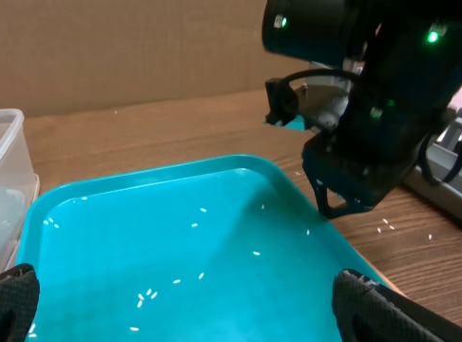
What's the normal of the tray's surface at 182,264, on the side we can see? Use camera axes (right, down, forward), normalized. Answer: x=0.06, y=-0.82, z=-0.58
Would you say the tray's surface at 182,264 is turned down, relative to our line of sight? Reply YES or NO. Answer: NO
